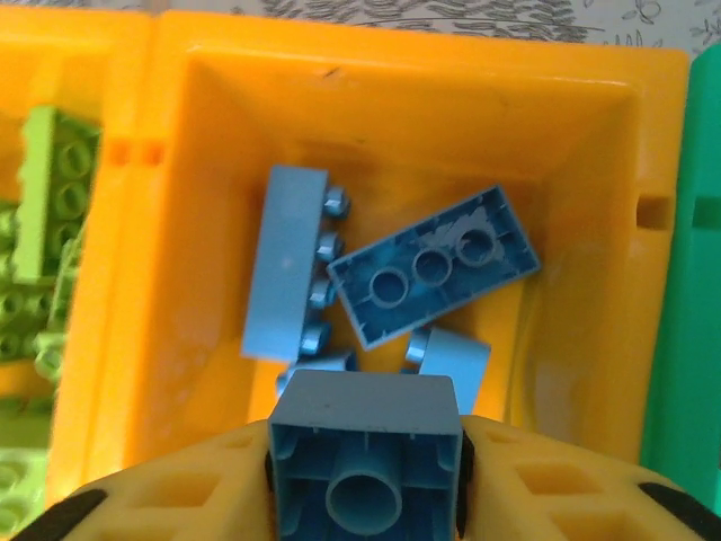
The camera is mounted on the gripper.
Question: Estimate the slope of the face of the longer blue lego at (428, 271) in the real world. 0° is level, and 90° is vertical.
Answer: 0°

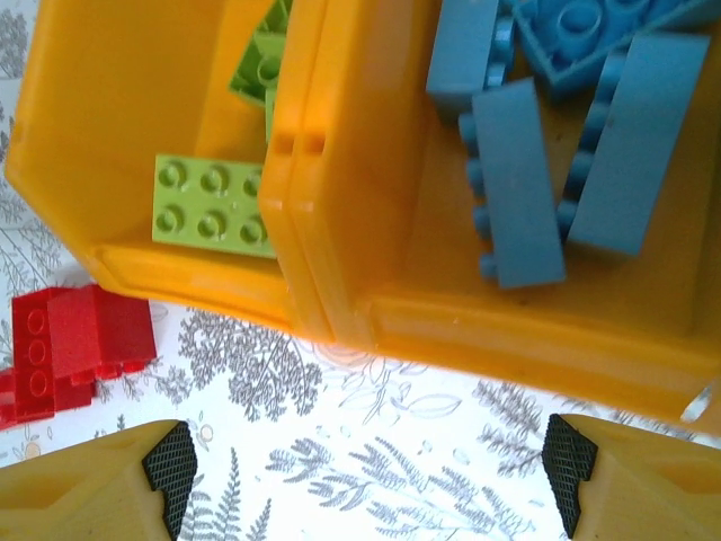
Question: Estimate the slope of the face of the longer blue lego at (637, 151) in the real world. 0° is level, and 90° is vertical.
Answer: 1°

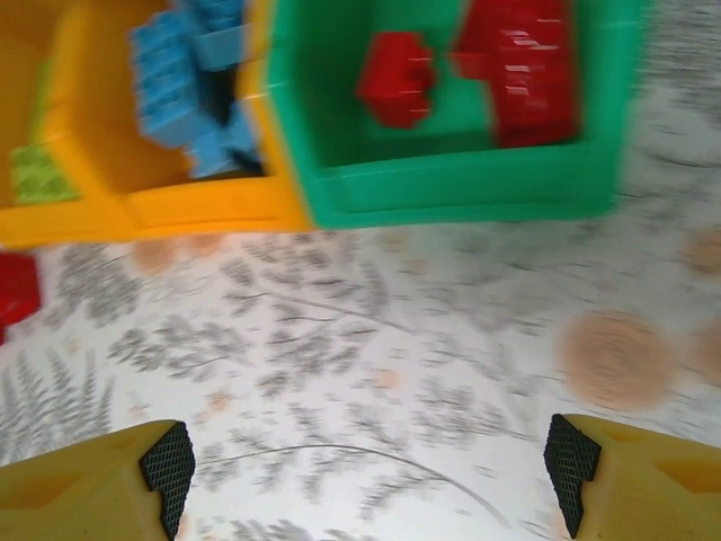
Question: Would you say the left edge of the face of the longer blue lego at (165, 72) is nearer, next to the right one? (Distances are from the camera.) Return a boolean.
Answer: False

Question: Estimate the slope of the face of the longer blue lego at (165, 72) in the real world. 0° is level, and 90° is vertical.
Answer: 3°

